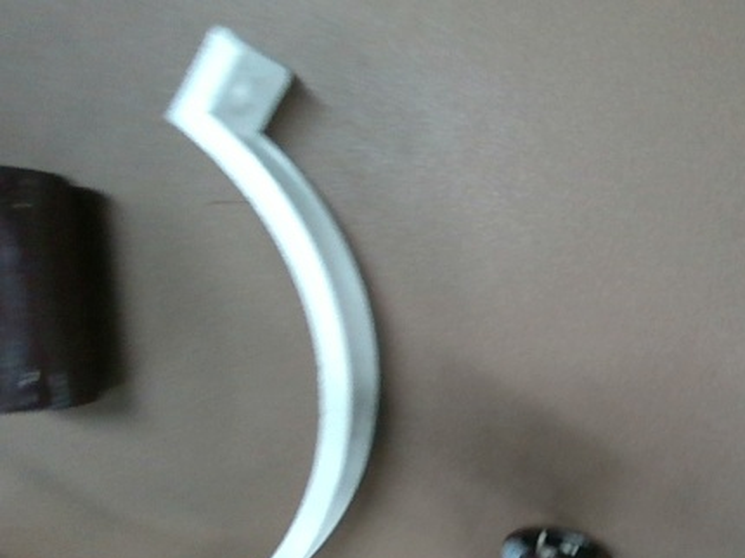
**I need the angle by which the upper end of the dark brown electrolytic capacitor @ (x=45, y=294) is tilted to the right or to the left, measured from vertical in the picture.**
Left by 3°.

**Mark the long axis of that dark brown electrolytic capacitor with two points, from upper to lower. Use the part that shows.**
(x=40, y=172) and (x=50, y=411)

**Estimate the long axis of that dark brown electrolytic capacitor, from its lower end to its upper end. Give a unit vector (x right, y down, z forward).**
(0.06, -1.00, 0.04)

